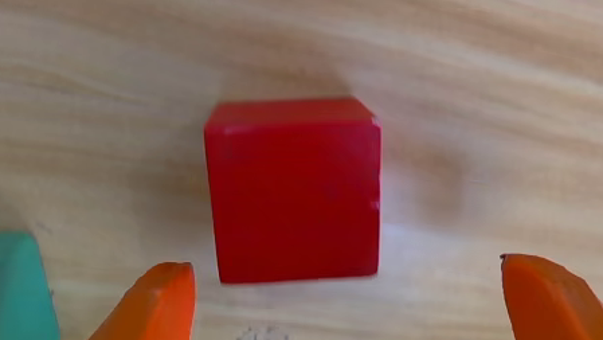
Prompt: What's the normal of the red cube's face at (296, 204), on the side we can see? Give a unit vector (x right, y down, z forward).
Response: [0.05, 0.26, -0.96]

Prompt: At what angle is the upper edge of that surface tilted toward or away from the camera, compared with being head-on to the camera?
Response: Toward the camera by 19 degrees

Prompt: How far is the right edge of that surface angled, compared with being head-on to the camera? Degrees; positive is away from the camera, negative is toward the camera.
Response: 3

